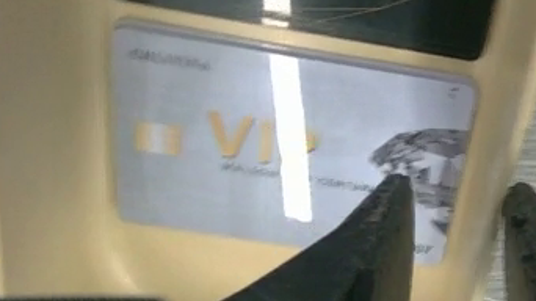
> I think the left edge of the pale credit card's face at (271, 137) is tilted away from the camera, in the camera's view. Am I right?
Yes.
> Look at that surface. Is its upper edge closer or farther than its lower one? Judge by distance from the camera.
Closer.
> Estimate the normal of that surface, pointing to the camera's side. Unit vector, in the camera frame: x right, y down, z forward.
[-0.26, 0.46, -0.85]
